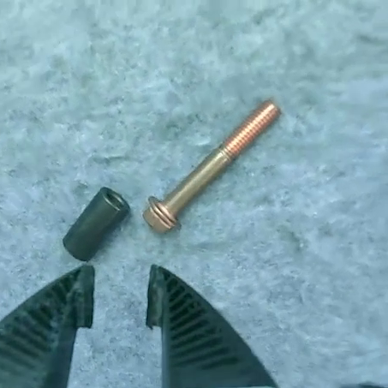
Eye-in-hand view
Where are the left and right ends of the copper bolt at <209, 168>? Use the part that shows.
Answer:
<150, 226> and <275, 104>
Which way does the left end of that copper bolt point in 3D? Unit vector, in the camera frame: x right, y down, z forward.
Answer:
(-0.71, 0.70, 0.10)
